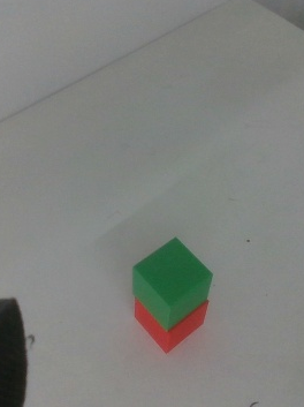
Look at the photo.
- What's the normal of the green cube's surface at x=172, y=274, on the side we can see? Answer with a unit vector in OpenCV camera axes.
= (-0.02, -0.55, -0.84)
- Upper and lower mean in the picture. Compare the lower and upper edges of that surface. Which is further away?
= Upper.
